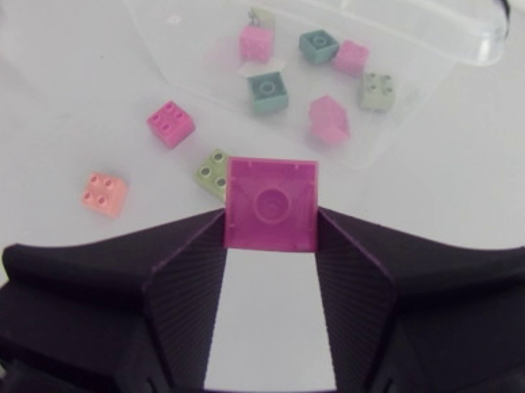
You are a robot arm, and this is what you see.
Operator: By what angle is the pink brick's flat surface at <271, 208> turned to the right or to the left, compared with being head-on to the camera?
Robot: To the left by 3°.
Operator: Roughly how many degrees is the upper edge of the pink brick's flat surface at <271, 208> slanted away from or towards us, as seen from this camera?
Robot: Towards us by 2°.
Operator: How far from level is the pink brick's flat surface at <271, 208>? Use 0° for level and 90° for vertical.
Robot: 21°.
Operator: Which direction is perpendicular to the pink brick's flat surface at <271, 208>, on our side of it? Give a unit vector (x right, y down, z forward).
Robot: x=-0.08, y=0.00, z=-1.00
